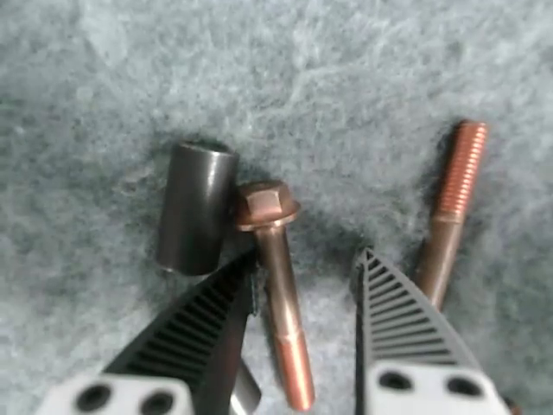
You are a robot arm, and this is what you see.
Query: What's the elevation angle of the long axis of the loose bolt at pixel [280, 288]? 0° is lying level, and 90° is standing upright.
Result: 5°
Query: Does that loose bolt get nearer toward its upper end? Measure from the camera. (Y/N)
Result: Y
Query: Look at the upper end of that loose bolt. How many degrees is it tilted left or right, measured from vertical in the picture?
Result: 11° left
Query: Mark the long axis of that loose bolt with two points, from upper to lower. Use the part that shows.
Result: [259, 181] and [302, 410]
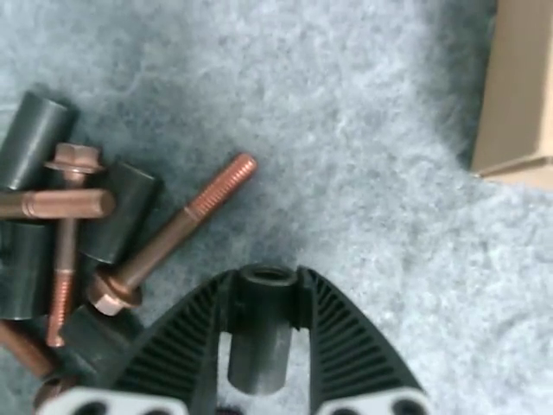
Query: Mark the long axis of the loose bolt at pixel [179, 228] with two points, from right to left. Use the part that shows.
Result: [251, 156] and [97, 310]
